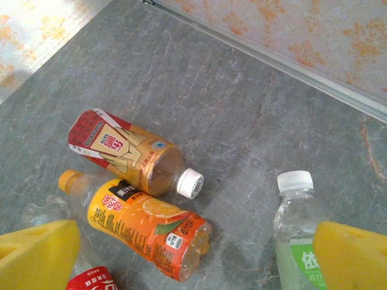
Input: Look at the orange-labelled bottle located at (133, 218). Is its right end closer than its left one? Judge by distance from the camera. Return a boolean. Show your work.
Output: Ends: right (204, 258); left (60, 177)
Axis, left to right (right, down, forward): (0.85, 0.27, -0.46)
Result: True
